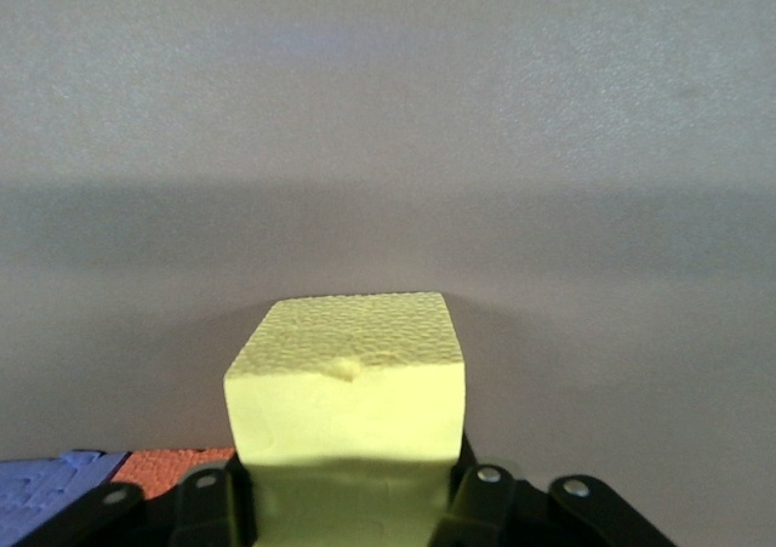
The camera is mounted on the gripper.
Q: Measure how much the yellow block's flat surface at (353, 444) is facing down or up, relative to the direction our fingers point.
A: down by 4°
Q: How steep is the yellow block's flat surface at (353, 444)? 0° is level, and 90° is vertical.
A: 2°
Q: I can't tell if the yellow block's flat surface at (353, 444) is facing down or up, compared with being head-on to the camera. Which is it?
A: down
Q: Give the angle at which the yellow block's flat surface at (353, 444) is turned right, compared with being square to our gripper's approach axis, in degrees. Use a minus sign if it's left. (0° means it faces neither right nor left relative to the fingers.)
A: 0
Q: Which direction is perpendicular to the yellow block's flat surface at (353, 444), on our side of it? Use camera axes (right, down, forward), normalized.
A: (0.00, 0.22, -0.98)
